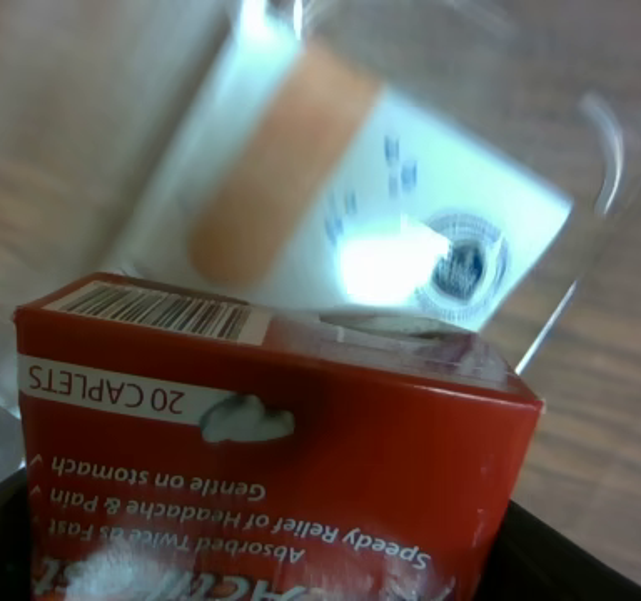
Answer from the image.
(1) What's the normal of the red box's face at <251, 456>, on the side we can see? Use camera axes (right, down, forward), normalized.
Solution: x=0.10, y=0.25, z=-0.96
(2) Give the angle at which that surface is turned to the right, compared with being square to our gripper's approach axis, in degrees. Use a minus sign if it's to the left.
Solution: -2
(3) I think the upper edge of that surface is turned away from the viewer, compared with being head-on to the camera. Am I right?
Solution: no
